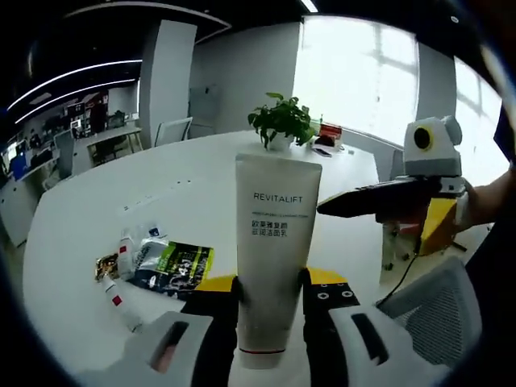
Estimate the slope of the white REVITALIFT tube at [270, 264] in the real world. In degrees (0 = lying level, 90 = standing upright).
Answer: 63°
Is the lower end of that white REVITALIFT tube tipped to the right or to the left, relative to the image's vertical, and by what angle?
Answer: to the left by 5°
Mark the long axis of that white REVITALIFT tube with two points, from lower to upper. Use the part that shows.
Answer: [258, 368] and [277, 155]
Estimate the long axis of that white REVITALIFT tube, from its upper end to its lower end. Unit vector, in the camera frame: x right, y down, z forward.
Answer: x=-0.06, y=1.00, z=0.04
